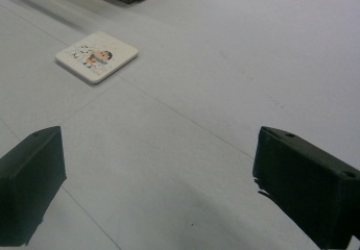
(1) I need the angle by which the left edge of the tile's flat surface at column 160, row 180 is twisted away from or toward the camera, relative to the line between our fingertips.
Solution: away from the camera by 1°
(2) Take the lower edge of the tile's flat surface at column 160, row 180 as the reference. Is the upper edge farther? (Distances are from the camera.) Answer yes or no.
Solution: yes
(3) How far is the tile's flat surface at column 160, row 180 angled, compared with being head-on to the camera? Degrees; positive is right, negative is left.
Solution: 4
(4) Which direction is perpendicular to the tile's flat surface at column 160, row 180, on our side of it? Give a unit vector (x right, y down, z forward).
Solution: (0.13, -0.59, -0.80)
